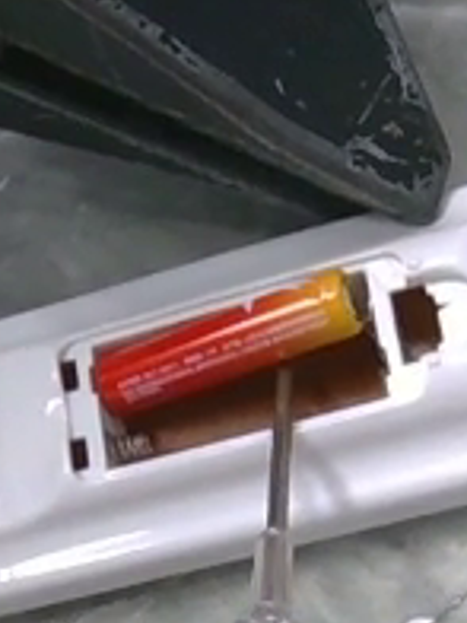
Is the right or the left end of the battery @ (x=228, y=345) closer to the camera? Right.
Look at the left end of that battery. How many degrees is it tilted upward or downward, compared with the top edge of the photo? 21° down.
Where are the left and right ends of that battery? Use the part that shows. (x=98, y=394) and (x=359, y=296)
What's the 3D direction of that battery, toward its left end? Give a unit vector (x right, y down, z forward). x=-0.93, y=0.35, z=0.14
